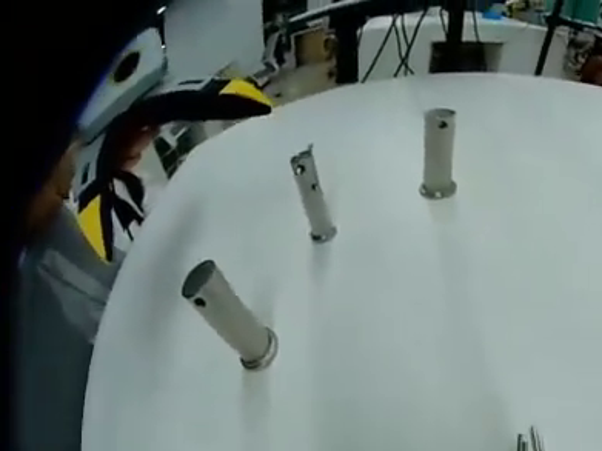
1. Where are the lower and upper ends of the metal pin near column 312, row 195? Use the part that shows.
column 326, row 240 and column 299, row 150
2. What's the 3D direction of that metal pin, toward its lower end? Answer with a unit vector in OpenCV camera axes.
(0.33, 0.74, 0.59)
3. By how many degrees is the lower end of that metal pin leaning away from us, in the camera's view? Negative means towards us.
33
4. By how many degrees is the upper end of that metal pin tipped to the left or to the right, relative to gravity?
0°
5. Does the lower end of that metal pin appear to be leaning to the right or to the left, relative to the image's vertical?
right
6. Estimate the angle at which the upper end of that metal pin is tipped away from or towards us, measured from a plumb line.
1° towards
